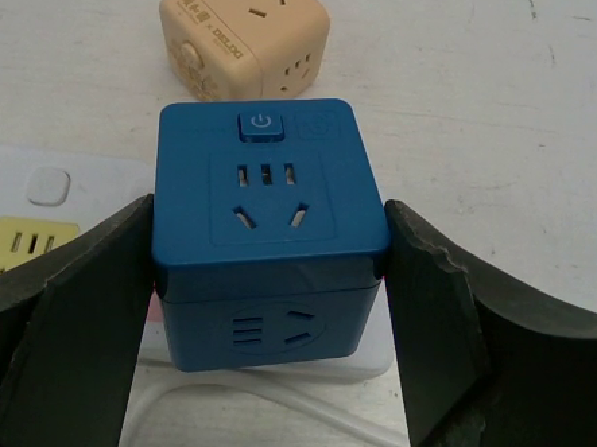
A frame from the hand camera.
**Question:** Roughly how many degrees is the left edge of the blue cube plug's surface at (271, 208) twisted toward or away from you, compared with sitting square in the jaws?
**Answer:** 4° toward me

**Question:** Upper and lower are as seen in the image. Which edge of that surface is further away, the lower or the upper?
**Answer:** The upper edge

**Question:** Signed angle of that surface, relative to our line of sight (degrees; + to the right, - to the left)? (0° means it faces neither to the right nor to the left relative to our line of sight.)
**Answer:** 3

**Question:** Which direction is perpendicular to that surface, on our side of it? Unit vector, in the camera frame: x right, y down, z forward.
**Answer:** [0.08, -0.57, -0.82]

